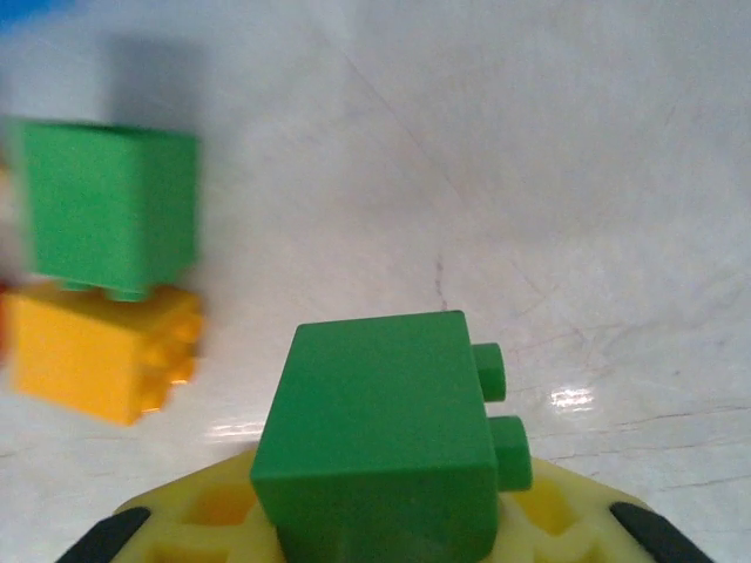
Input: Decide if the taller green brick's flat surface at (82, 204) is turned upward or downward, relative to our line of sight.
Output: Down.
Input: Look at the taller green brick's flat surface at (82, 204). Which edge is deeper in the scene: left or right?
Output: Left.
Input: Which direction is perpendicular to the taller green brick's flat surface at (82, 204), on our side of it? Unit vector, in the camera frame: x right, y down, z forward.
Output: x=-0.11, y=0.28, z=-0.95
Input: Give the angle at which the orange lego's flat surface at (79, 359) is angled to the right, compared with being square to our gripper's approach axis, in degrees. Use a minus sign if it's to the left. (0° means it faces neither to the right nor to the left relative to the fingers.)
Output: -8
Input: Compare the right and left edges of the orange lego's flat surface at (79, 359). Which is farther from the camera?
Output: Left.
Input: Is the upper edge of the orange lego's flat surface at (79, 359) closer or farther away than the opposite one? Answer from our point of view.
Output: Closer.
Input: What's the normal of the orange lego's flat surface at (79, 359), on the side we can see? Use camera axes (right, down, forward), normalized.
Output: x=-0.13, y=0.29, z=-0.95
